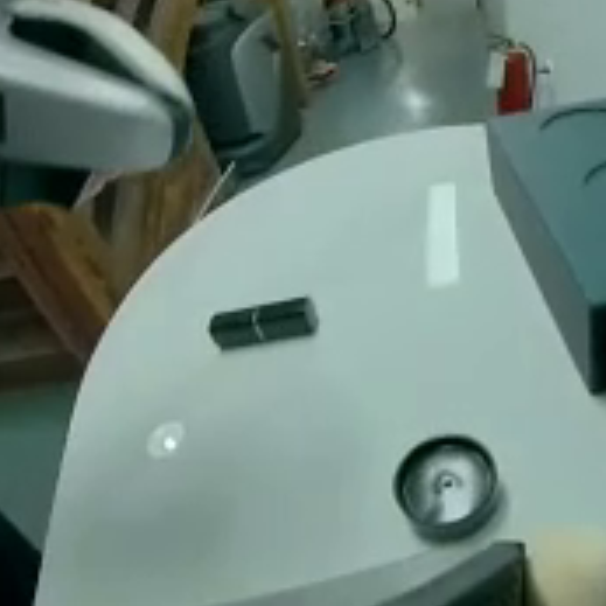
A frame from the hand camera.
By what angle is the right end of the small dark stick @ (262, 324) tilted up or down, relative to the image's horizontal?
up by 10°
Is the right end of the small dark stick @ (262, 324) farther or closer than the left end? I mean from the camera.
closer
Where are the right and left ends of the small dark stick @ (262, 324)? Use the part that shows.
(315, 315) and (208, 334)
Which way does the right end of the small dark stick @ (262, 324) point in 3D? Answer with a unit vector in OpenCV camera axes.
(0.92, -0.17, -0.35)
